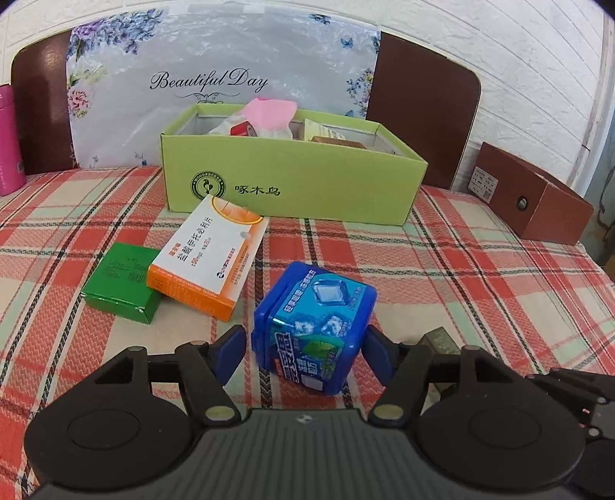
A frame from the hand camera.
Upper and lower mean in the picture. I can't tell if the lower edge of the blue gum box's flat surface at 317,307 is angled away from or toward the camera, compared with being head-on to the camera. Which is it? Toward
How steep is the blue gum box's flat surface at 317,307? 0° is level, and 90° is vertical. 6°
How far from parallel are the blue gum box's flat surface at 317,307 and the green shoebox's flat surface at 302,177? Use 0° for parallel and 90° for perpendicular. 90°
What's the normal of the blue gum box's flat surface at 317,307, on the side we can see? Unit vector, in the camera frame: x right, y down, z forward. x=0.07, y=-0.76, z=-0.65
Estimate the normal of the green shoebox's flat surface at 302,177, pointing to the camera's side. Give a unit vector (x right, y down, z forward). x=0.13, y=0.66, z=-0.74
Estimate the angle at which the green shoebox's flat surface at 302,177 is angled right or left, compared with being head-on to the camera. 7° right
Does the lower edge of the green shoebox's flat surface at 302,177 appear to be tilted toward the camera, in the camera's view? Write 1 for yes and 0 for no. 0
